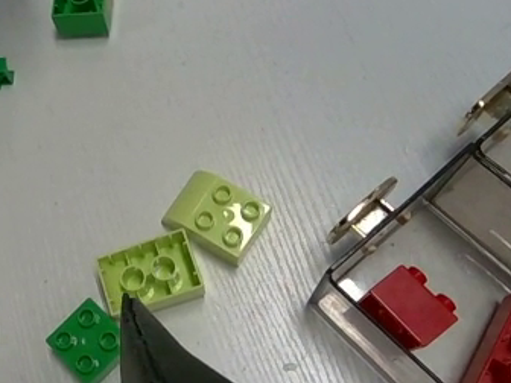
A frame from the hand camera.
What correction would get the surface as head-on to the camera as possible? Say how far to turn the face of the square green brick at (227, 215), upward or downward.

Turn it 19° down.

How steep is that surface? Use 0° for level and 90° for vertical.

0°.

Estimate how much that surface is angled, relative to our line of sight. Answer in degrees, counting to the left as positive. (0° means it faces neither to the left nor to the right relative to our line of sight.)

0

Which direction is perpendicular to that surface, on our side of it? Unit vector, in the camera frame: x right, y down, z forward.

x=0.03, y=-0.36, z=-0.93

